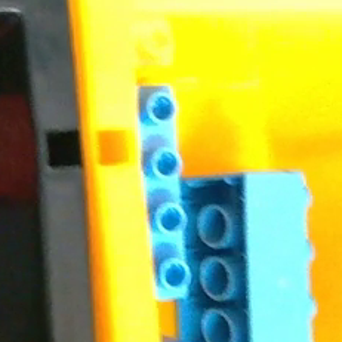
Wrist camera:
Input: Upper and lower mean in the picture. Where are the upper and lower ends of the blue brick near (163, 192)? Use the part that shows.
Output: (152, 85) and (172, 299)
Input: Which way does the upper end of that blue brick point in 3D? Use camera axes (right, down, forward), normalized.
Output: [-0.09, -1.00, 0.00]
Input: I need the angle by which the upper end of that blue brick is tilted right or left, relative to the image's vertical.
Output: 5° left
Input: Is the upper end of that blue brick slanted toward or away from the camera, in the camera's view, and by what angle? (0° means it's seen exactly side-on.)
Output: 2° toward
